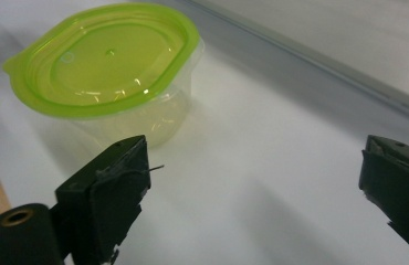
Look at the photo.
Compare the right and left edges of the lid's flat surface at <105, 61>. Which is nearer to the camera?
right
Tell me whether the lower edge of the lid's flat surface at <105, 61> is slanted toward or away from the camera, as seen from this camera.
toward
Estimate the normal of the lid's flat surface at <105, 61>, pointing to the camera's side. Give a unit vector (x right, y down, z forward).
(-0.11, -0.53, -0.84)
